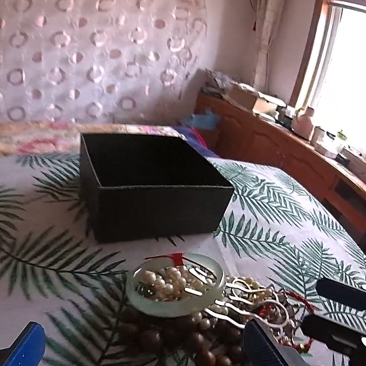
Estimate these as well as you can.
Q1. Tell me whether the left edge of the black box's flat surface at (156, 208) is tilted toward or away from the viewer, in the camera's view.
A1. Toward the viewer

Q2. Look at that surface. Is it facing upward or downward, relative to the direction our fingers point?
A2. Downward

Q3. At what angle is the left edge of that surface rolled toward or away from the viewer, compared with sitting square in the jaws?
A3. 18° toward the viewer

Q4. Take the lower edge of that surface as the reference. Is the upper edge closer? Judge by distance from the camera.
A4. Yes

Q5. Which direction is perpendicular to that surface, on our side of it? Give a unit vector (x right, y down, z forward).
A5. [0.42, 0.54, -0.73]

